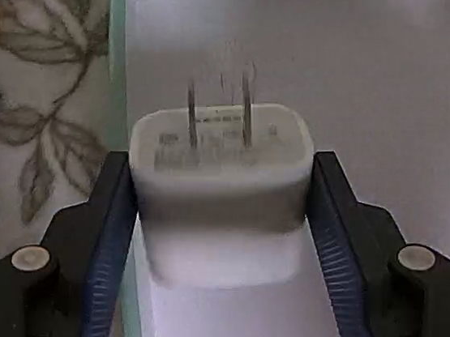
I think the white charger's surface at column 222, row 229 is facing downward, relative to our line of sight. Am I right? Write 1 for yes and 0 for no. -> 1
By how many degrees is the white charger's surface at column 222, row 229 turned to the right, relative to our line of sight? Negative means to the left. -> 4
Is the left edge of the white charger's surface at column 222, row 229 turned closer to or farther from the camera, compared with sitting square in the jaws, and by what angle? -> 2 degrees closer.
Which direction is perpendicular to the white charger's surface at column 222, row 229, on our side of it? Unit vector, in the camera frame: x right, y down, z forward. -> [0.06, 0.49, -0.87]
